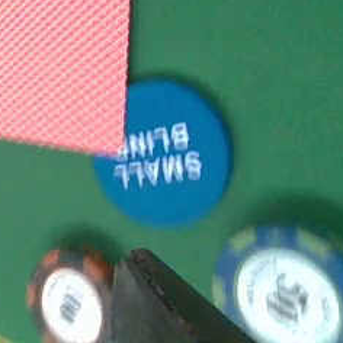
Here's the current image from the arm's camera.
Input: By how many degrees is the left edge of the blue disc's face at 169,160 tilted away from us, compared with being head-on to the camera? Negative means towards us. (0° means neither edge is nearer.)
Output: 28
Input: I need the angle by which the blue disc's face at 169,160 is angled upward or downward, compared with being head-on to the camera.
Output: 7 deg down.
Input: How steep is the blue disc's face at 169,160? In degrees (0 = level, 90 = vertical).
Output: 2 deg.
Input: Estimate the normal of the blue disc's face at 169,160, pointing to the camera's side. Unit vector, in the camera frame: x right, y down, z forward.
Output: x=-0.46, y=0.13, z=-0.88
